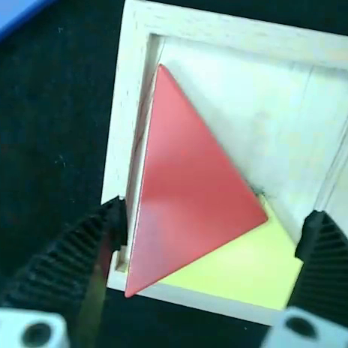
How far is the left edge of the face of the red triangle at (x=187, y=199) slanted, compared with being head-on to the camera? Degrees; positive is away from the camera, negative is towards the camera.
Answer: 3
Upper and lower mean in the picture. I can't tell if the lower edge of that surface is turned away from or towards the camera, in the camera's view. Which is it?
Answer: Away.
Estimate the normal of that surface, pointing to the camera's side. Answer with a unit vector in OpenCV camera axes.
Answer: (-0.08, 0.34, -0.94)
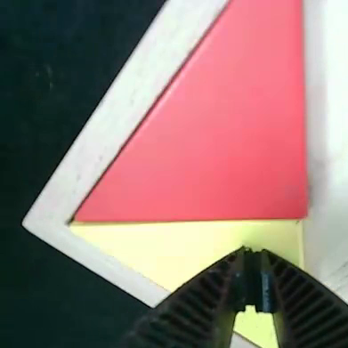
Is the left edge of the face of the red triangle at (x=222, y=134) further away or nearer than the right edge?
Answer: Further away.
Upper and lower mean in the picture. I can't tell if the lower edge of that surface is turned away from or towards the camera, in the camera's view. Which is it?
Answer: Away.
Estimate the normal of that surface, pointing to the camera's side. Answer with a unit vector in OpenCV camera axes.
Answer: (-0.27, 0.46, -0.85)
